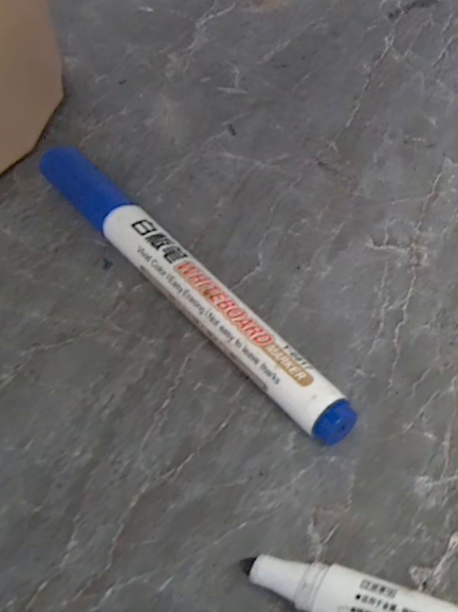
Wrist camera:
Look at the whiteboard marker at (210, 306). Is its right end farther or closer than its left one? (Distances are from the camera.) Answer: closer
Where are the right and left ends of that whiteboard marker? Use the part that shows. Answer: (347, 435) and (47, 151)
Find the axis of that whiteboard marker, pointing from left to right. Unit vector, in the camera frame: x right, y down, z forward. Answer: (0.59, 0.58, -0.56)
